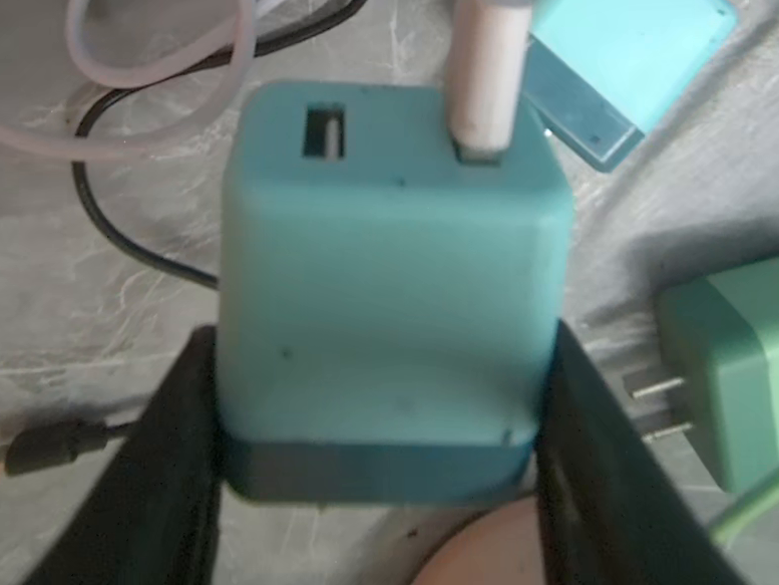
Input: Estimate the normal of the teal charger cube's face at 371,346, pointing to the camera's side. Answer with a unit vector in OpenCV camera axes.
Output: x=0.05, y=0.60, z=-0.80
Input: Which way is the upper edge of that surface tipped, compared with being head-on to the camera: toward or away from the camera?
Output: Toward the camera
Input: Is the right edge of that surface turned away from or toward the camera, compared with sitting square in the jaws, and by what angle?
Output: 2° away from the camera
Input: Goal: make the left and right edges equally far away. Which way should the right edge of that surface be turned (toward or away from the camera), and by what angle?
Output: Turn it 2° toward the camera
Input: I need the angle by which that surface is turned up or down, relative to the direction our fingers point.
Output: 13° up
